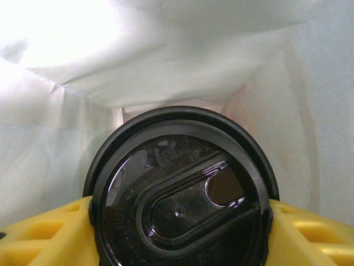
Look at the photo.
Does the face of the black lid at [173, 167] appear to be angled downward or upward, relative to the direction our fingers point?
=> Up
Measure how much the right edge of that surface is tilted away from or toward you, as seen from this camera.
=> 1° toward
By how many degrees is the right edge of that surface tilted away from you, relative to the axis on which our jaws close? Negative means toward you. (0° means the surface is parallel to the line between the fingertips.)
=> 1
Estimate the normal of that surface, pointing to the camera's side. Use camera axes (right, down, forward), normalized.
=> (-0.01, -0.12, -0.99)
